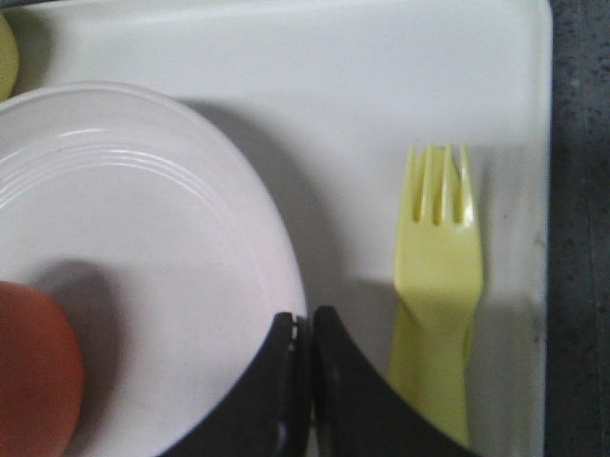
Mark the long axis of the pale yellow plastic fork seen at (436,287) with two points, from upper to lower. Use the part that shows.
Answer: (442,146) and (430,440)
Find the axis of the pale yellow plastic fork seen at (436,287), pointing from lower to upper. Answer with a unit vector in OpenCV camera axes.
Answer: (0.13, -0.95, 0.30)
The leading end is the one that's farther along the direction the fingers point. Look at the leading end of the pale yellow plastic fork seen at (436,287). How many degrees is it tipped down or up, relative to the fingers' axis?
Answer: up by 51°
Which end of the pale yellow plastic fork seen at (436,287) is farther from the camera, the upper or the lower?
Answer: the upper end
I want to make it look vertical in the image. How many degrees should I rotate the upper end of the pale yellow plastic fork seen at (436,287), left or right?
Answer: turn it left by 2°
